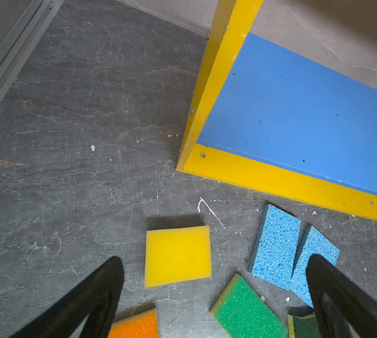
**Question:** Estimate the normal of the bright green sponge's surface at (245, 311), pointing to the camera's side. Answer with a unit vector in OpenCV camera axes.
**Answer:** (0.17, -0.29, -0.94)

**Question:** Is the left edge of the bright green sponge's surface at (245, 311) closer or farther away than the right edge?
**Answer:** closer

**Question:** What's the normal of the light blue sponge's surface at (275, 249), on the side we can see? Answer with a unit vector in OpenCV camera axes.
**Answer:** (0.16, -0.26, -0.95)

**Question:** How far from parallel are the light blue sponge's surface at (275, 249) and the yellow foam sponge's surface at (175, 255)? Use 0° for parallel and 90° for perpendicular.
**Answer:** 1 deg

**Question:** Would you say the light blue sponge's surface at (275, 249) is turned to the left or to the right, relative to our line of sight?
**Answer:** right

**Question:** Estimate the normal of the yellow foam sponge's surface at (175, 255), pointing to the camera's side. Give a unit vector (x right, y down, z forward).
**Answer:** (0.17, -0.26, -0.95)

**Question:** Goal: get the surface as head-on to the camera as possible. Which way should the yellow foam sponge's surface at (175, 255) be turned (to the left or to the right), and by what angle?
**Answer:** turn it 6 deg left

